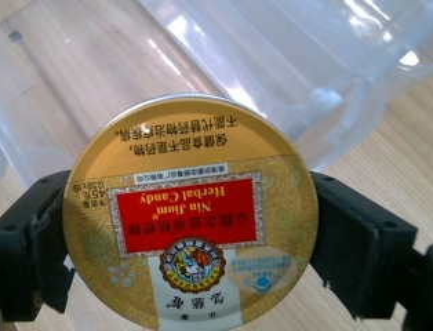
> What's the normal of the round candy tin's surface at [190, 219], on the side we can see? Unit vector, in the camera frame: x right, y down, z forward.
[0.13, 0.19, -0.97]
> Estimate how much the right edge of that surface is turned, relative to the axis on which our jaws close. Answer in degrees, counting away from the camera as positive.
-4
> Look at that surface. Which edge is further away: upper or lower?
the lower edge
